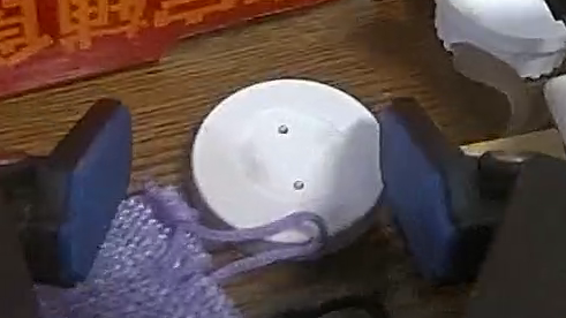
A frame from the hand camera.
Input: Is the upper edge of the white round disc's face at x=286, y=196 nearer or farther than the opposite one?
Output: Farther.
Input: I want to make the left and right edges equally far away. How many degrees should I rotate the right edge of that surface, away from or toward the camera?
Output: Turn it 4 degrees away from the camera.
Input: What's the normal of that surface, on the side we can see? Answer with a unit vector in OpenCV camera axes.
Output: (-0.06, -0.54, -0.84)
